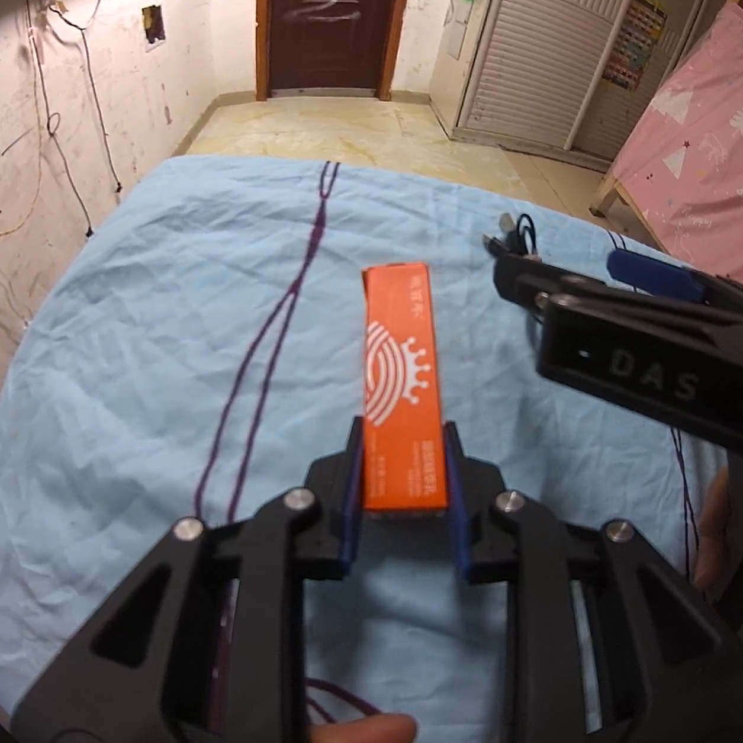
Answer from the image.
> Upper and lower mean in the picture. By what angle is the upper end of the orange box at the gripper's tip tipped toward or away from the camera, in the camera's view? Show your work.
Ends: upper [401, 263]; lower [404, 512]
Axis, lower to upper (right, down, forward): (0.03, -0.90, 0.43)
Result: 26 degrees away
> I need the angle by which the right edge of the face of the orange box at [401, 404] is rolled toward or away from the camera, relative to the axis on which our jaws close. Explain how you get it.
Normal (right, down, forward): (-0.15, -0.43, -0.89)
Line between the fingertips: (1.00, 0.01, -0.07)
Result: 5 degrees toward
